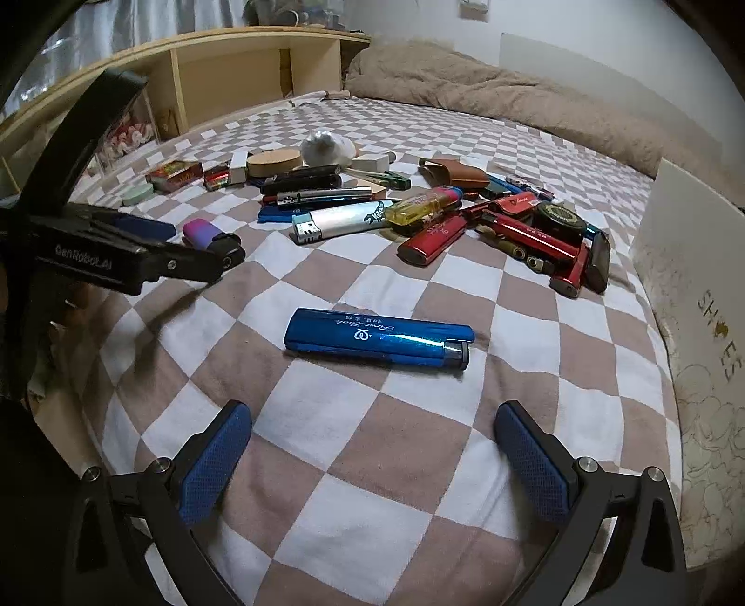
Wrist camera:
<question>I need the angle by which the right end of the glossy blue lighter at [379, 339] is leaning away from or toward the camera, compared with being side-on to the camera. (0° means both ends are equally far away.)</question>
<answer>4° toward</answer>
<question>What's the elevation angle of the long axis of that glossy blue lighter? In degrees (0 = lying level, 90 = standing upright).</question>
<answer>0°</answer>
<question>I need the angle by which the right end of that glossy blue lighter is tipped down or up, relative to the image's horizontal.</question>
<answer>7° down</answer>
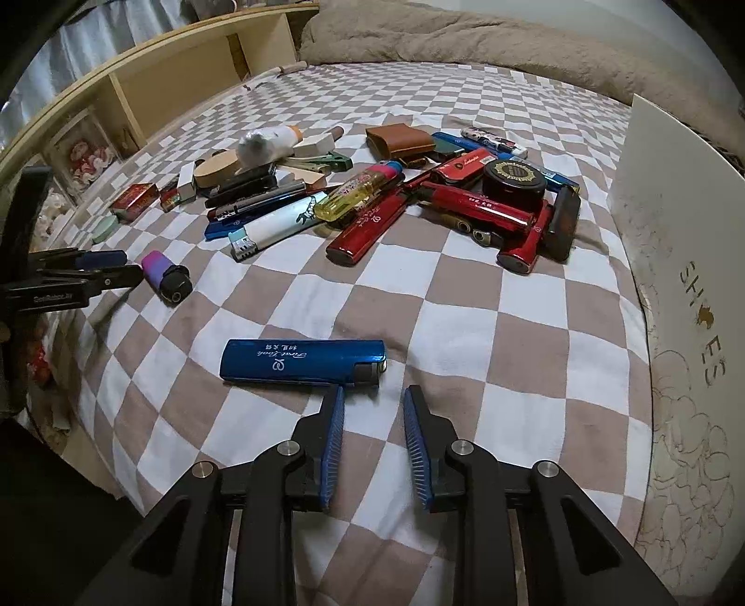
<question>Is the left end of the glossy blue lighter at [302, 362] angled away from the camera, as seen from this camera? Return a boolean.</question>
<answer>True</answer>
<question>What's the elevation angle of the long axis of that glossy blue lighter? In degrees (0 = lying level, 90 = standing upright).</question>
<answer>1°</answer>
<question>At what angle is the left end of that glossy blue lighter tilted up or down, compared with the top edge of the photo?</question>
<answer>1° up</answer>
